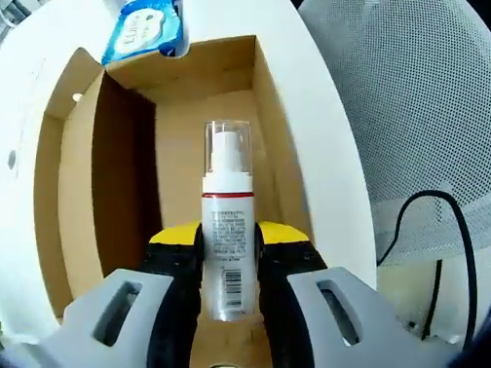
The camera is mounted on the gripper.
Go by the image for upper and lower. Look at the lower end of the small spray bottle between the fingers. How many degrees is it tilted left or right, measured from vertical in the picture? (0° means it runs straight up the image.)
1° right
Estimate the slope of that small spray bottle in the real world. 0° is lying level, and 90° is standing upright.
1°
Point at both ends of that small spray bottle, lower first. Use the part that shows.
(232,320) and (228,120)
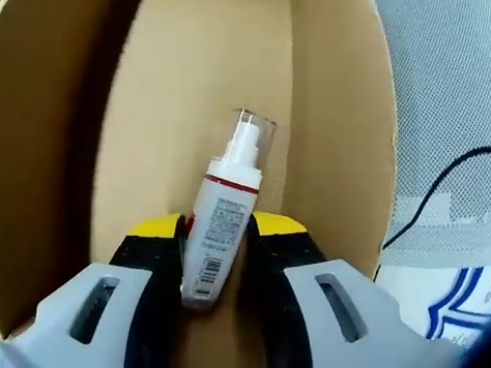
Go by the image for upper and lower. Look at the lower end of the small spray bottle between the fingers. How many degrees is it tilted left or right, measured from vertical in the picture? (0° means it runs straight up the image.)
19° left
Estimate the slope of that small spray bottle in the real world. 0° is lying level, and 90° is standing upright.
6°
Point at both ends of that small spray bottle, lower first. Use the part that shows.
(188,307) and (255,112)
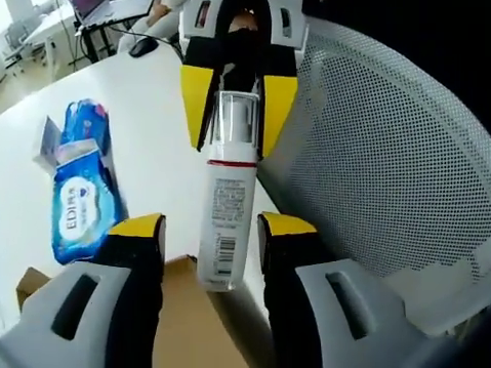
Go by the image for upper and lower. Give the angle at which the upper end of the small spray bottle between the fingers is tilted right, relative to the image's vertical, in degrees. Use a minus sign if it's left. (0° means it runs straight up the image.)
5
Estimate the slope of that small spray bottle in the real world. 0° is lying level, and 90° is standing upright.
31°
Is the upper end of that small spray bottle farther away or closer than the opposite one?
Closer
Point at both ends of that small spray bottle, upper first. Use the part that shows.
(236,91) and (218,291)
